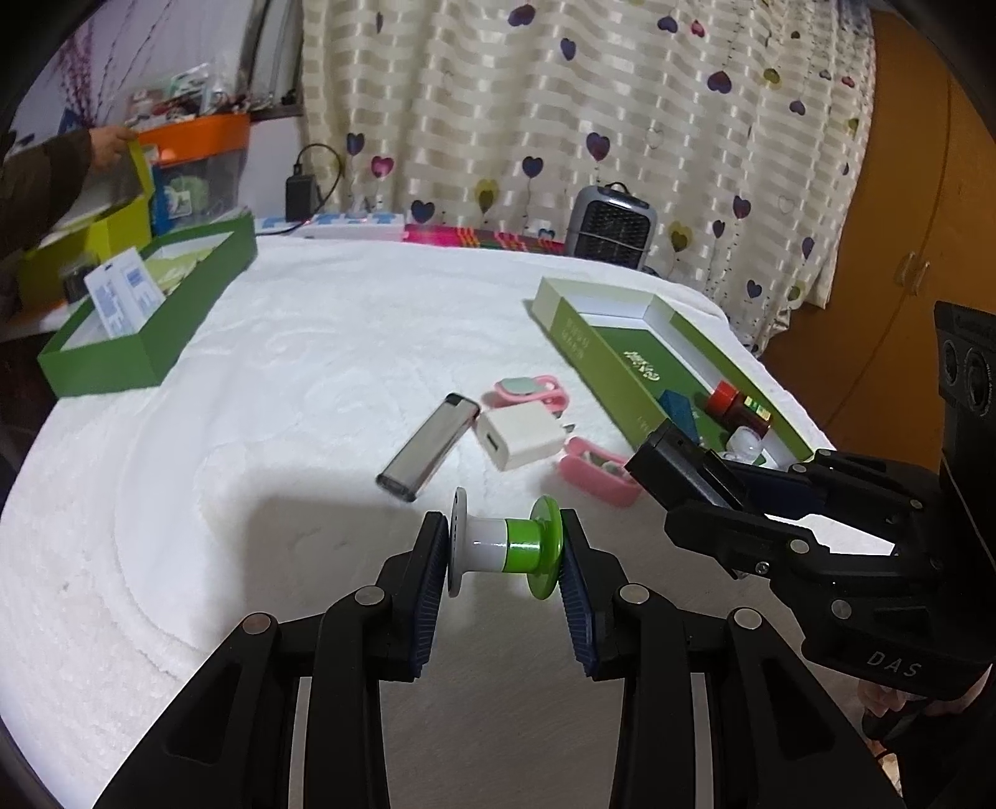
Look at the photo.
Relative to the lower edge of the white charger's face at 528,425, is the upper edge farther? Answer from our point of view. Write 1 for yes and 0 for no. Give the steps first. Normal (right, down, forward): [0.22, -0.74, -0.63]
Result: 1
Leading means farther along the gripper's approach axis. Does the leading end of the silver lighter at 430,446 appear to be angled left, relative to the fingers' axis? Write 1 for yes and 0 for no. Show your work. Ends: upper 468,396; lower 391,495
Axis, lower to upper (right, down, forward): [0.37, -0.55, 0.75]
Fingers: [-0.01, -0.22, 0.98]
Result: 0
